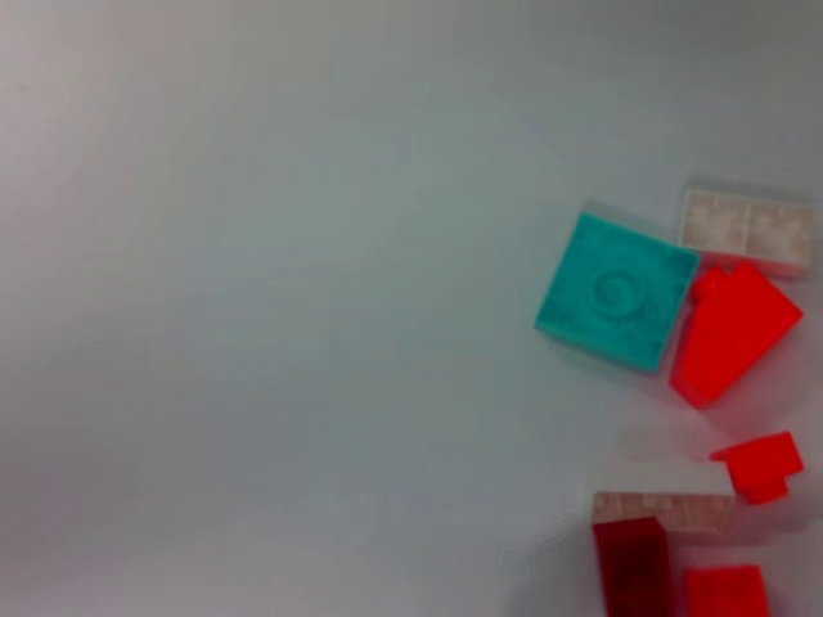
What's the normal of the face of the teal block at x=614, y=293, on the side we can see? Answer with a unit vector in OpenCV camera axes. (-0.12, -0.23, -0.97)
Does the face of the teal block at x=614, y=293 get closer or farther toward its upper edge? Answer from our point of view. farther
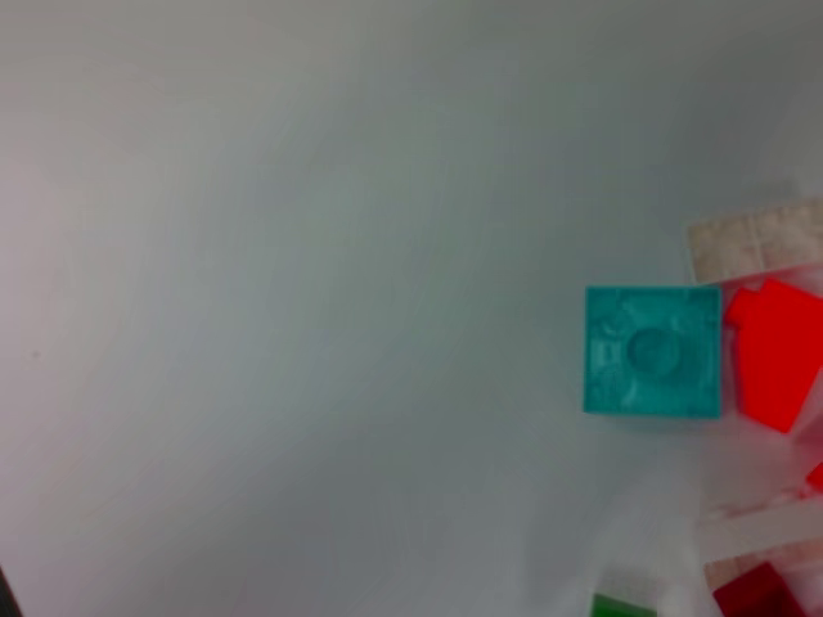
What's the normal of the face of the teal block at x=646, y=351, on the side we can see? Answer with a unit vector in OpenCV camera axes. (-0.26, -0.14, -0.96)
